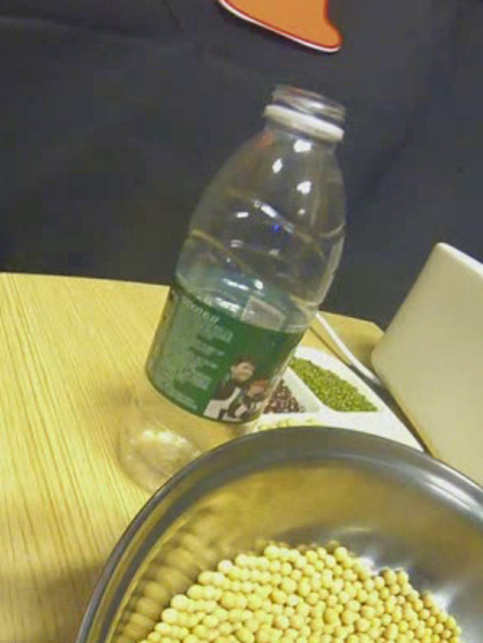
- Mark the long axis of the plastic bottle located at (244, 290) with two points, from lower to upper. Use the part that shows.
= (145, 488) and (312, 93)
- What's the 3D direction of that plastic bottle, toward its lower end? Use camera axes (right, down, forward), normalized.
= (-0.39, 0.89, 0.24)
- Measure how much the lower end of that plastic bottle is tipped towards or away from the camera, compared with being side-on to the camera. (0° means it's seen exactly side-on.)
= Away by 13 degrees.
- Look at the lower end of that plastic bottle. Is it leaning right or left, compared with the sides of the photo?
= Left.
